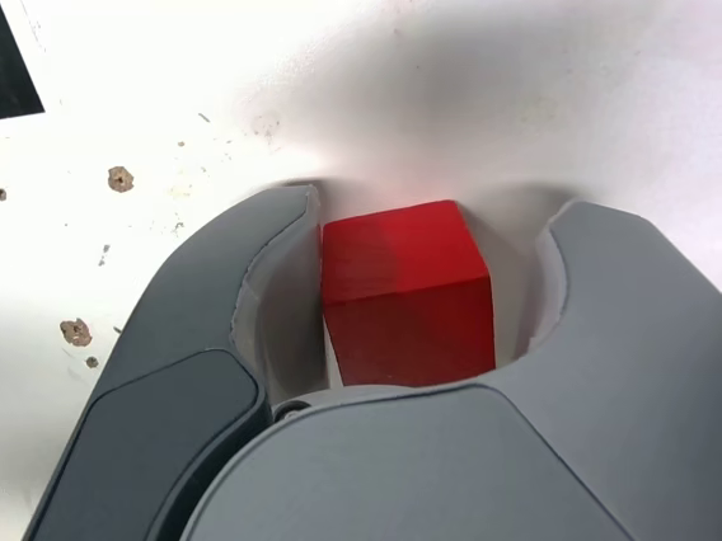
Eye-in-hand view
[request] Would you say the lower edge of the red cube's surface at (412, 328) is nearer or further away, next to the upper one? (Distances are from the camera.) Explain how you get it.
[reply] Normal (right, down, forward): [0.08, 0.49, -0.87]
Result: further away
